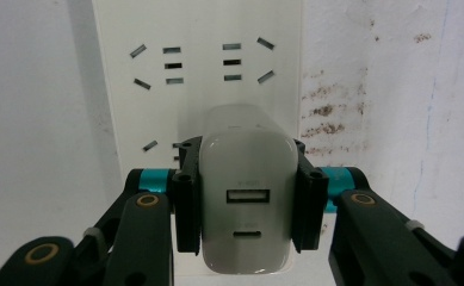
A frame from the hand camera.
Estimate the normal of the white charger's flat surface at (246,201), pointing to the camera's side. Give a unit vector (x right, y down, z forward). [0.06, 0.27, -0.96]
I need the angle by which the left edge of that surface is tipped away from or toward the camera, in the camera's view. 7° toward
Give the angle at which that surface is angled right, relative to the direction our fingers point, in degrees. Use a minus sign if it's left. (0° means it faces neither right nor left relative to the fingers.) -1
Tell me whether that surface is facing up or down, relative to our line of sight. down
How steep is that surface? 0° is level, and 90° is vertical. 0°
